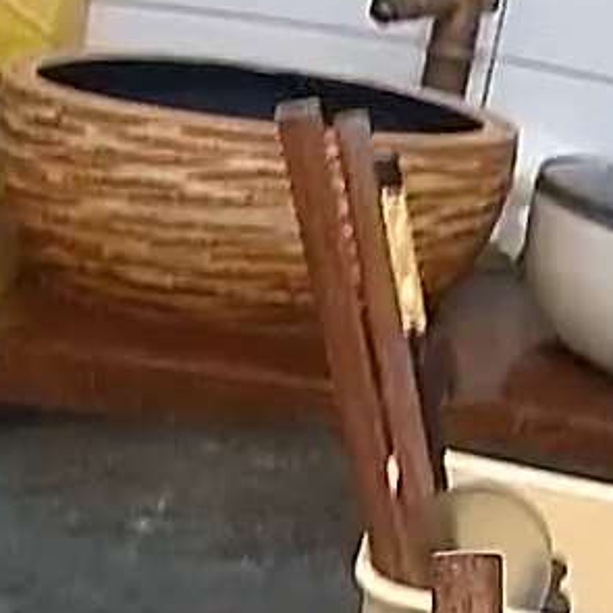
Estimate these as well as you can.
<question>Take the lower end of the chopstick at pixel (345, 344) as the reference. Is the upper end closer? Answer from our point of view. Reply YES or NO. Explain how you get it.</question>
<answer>Ends: upper (294, 101); lower (398, 587)
Axis, lower to upper (right, down, forward): [-0.21, -0.94, -0.27]
Result: YES</answer>
